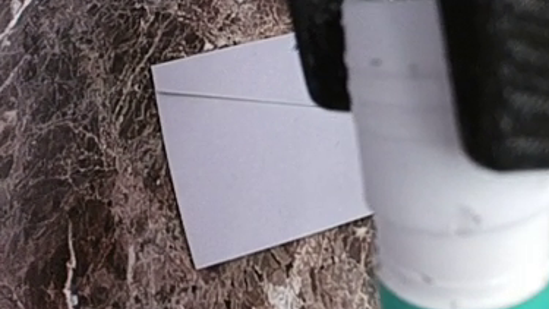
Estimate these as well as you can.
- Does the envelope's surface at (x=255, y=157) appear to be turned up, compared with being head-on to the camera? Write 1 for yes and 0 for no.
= 1
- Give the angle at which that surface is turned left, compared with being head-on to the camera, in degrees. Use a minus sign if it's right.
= 3
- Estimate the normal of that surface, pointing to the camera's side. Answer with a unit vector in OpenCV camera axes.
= [-0.02, -0.35, -0.94]
